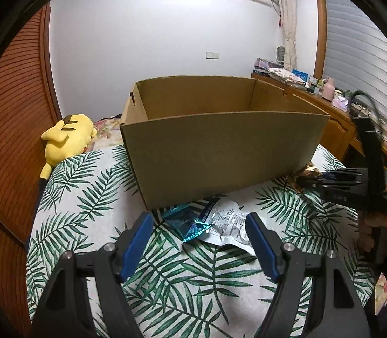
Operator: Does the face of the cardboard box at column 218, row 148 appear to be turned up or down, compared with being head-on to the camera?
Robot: Down.
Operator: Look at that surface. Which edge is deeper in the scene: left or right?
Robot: The right edge.
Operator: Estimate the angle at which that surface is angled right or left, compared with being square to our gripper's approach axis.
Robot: Right by 21 deg.
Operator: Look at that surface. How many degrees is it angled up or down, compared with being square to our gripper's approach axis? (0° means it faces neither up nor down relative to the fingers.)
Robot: Down by 30 deg.
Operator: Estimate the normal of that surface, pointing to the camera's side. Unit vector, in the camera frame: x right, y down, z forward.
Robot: [0.29, 0.67, -0.69]
